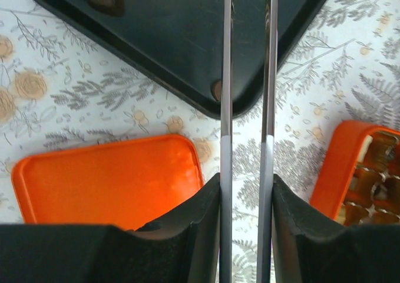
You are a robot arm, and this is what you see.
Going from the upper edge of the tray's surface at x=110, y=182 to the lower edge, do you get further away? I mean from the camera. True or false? True
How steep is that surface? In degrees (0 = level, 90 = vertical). 1 degree
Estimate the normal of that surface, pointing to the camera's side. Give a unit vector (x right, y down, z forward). x=-0.04, y=0.19, z=-0.98
